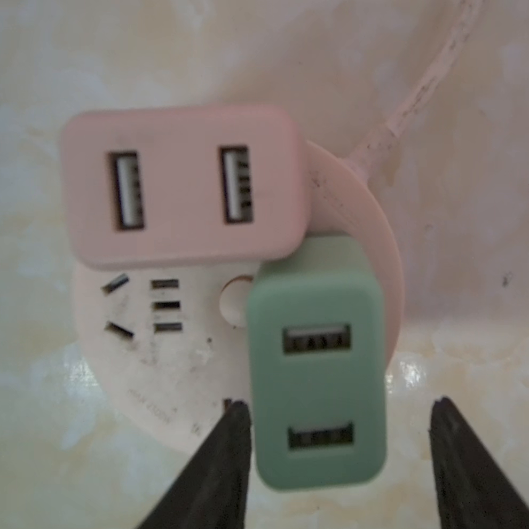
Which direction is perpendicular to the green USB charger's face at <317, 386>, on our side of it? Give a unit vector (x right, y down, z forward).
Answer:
x=-0.14, y=0.24, z=-0.96
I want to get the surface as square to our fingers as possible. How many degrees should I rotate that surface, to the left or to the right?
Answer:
turn it 3 degrees to the left
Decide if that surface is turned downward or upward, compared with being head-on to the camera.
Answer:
downward
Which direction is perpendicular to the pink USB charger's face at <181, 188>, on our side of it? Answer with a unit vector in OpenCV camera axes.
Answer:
x=-0.12, y=0.23, z=-0.97
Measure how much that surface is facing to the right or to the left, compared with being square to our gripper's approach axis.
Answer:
4 degrees to the right
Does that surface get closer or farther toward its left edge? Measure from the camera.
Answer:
farther
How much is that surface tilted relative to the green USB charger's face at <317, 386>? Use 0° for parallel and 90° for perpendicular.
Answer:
1 degree
